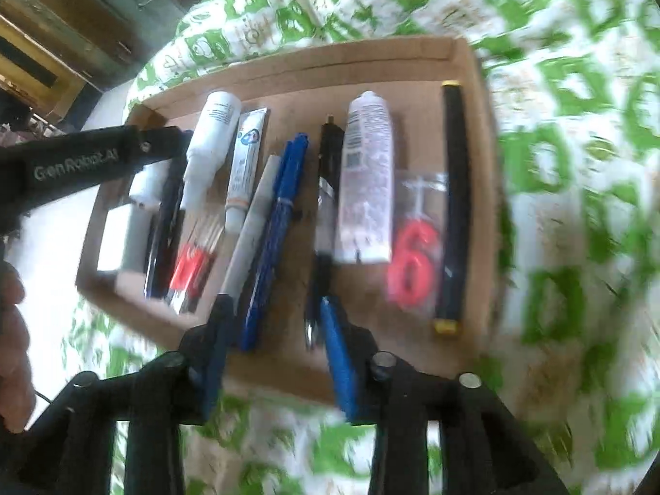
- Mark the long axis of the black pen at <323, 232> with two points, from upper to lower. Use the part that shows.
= <334, 115> and <308, 349>
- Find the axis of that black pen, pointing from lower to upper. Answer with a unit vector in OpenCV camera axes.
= (0.10, -0.98, 0.19)
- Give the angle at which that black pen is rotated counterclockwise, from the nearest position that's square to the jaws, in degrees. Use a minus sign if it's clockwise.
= -9
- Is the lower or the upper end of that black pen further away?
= Upper
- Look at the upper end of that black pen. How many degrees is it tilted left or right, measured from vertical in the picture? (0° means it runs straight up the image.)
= Right by 6°
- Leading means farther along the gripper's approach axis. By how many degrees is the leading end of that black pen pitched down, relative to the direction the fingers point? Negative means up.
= -62
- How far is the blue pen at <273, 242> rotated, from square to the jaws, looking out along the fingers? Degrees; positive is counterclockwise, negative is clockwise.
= -16
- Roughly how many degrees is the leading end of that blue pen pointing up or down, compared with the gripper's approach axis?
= Up by 65°
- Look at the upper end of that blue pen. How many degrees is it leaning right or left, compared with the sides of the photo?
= Right by 15°
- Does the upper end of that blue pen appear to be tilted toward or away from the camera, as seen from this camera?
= Away
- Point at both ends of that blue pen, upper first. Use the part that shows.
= <302, 133> and <245, 351>
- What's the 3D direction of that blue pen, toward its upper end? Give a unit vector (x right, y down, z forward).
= (0.22, -0.96, 0.16)
